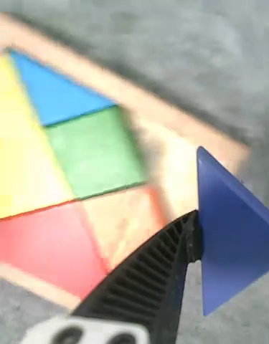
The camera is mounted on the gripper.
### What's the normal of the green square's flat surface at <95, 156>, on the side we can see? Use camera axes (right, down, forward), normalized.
(-0.28, 0.26, -0.92)

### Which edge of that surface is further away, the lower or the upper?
lower

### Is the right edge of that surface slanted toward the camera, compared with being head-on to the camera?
yes

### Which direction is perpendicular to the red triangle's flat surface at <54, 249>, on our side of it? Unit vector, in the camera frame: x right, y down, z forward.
(-0.31, 0.26, -0.91)

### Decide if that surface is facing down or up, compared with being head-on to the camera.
down

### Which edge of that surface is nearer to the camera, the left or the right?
right

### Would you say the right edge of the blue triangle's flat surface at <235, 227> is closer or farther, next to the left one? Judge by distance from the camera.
closer

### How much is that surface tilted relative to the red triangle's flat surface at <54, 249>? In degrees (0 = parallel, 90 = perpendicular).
16 degrees

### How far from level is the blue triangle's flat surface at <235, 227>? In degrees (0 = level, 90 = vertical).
17 degrees

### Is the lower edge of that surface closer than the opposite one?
no

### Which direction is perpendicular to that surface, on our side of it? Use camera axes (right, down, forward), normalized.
(-0.46, 0.45, -0.76)

